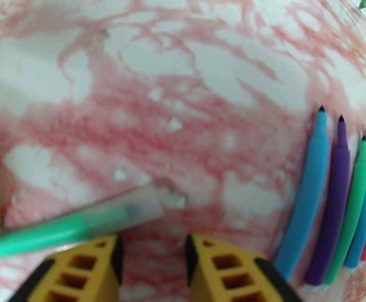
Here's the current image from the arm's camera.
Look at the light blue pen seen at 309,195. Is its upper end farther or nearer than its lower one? Farther
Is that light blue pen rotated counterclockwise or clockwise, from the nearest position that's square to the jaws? CW
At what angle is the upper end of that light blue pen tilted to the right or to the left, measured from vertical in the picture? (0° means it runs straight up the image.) 14 deg right
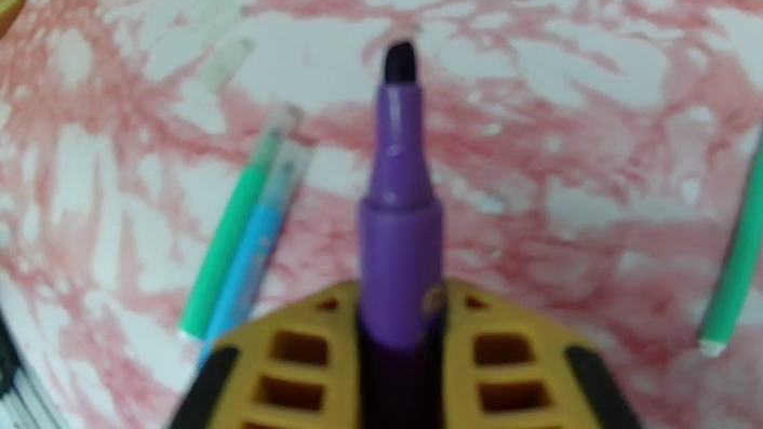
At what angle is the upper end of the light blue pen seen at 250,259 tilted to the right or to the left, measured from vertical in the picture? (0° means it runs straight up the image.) 23 deg right
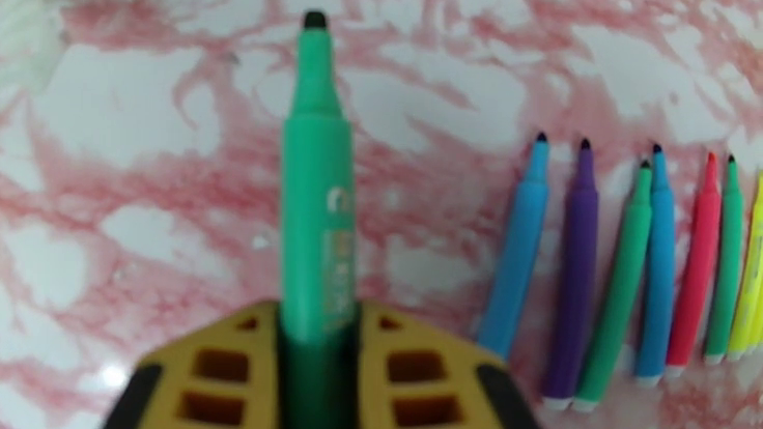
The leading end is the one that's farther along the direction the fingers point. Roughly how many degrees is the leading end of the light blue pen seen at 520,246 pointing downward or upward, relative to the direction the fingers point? 41 deg up
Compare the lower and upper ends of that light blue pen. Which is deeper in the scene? Upper
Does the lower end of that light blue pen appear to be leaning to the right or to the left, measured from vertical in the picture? Left
